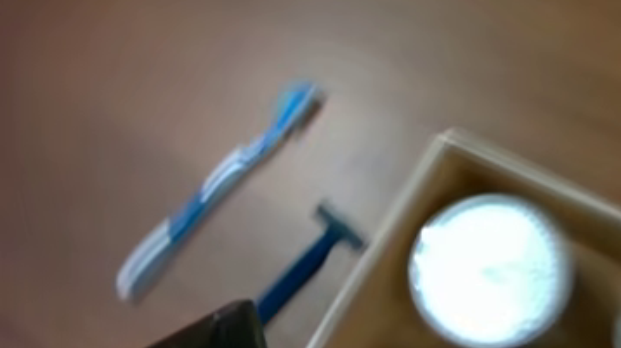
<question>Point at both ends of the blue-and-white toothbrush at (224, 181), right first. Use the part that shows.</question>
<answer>(319, 89) and (110, 291)</answer>
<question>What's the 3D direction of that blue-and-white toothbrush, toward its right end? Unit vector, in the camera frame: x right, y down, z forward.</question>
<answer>[0.67, -0.74, -0.03]</answer>
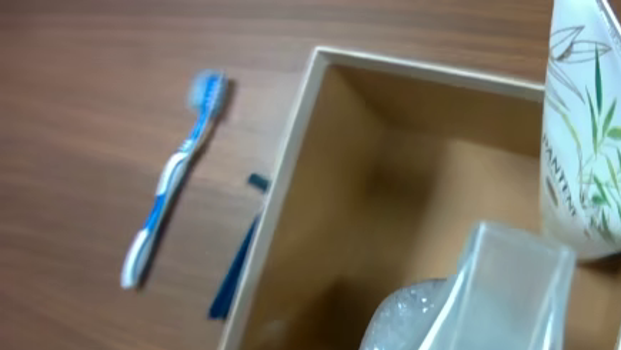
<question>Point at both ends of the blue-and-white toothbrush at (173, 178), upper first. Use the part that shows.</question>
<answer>(222, 73) and (122, 287)</answer>
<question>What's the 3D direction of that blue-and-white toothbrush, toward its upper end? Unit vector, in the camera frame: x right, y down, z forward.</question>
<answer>[0.42, -0.90, 0.05]</answer>
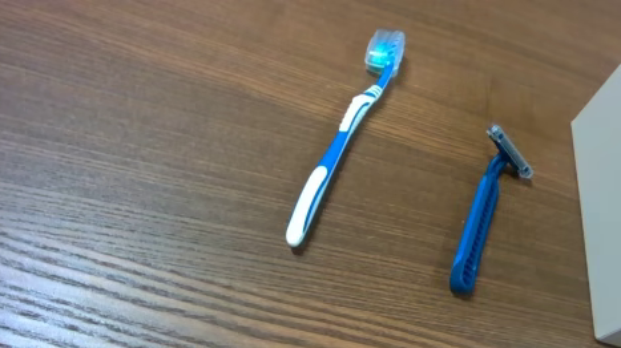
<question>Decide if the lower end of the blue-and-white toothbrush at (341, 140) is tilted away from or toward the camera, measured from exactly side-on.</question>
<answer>Toward.</answer>
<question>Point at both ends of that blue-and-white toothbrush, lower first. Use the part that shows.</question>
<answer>(286, 243) and (400, 31)</answer>
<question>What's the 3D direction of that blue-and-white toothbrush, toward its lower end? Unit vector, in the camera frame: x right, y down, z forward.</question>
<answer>[-0.39, 0.68, -0.63]</answer>
